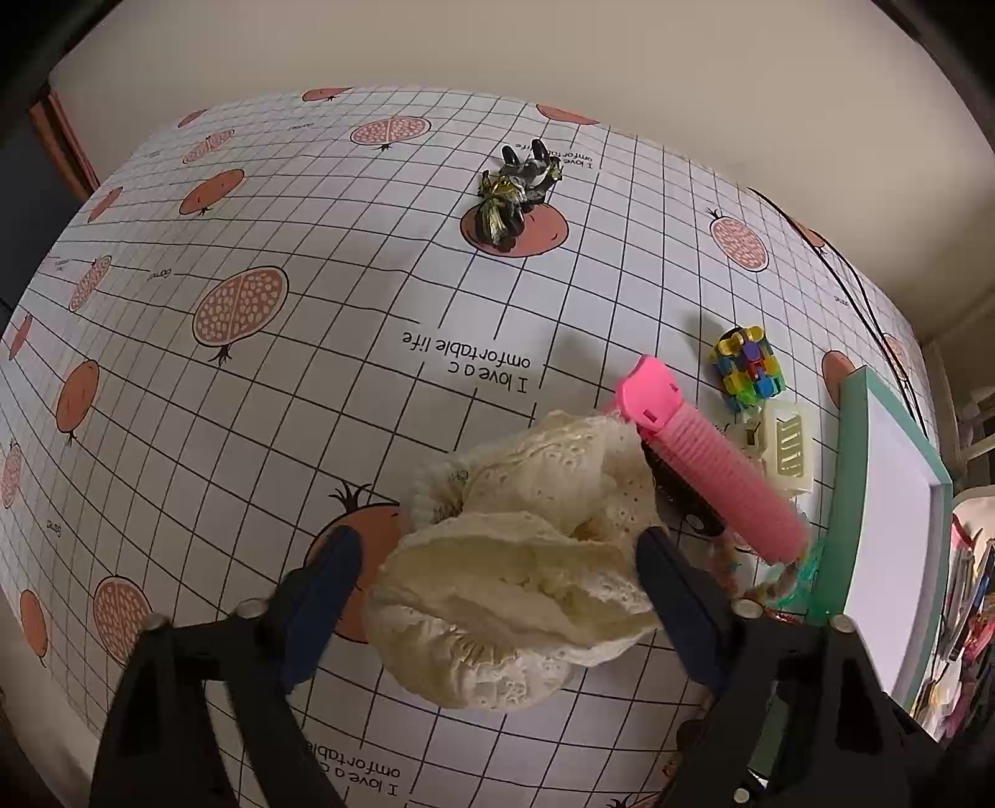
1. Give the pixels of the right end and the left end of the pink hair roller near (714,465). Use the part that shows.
(799,555) and (621,381)
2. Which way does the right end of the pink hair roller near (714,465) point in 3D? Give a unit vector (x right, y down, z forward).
[0.70, 0.64, -0.30]
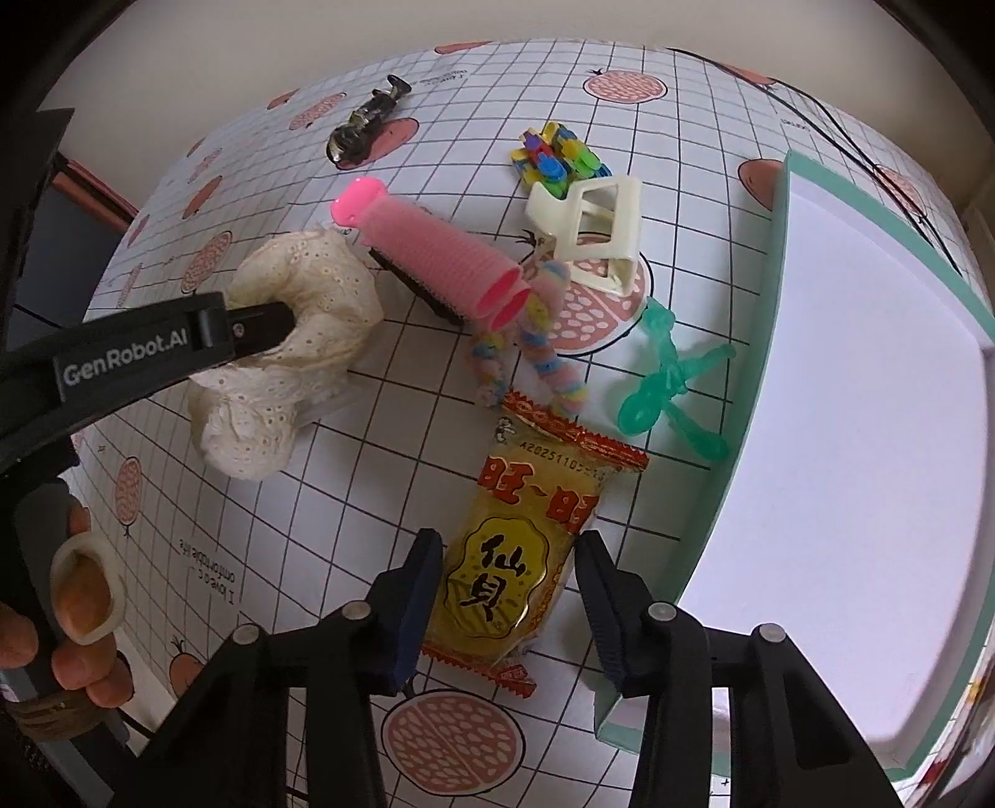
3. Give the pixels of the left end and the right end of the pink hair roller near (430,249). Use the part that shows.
(339,192) and (518,313)
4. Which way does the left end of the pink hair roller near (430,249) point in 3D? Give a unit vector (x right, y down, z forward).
[-0.64, -0.63, 0.44]
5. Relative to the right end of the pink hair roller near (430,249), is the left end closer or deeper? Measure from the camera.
Deeper
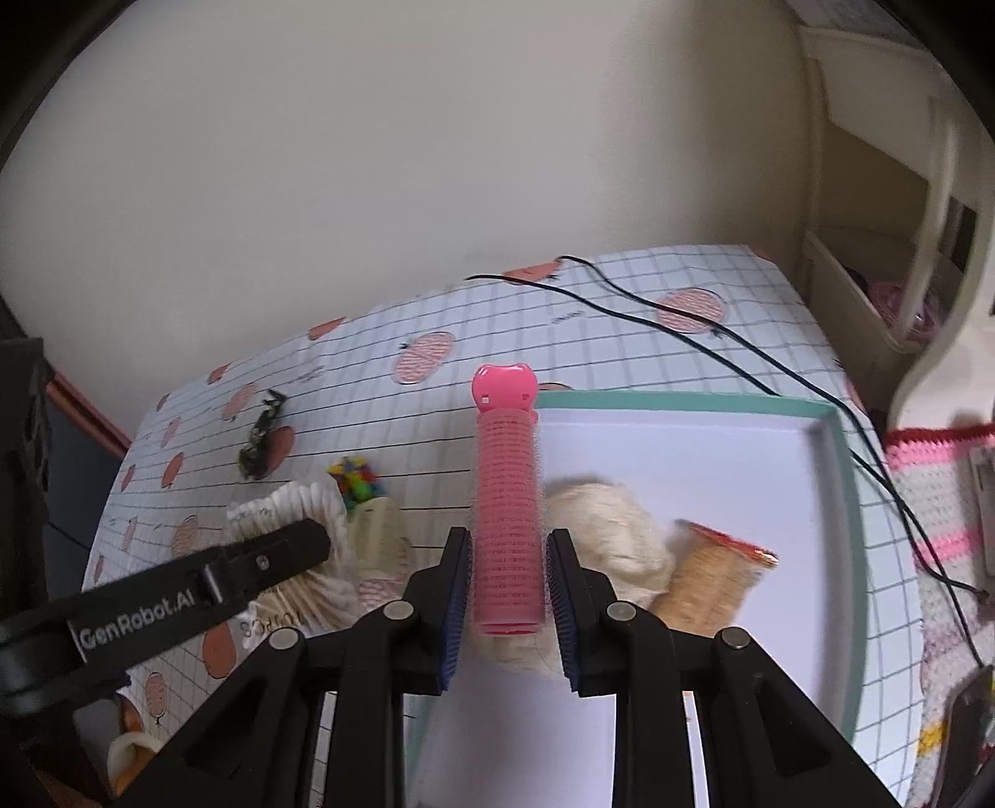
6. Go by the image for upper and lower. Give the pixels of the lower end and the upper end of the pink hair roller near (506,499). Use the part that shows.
(506,634) and (506,364)
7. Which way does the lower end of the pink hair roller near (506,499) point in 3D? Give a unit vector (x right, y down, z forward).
[-0.01, 0.74, -0.68]
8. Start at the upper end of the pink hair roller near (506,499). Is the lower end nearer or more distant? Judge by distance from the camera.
Nearer
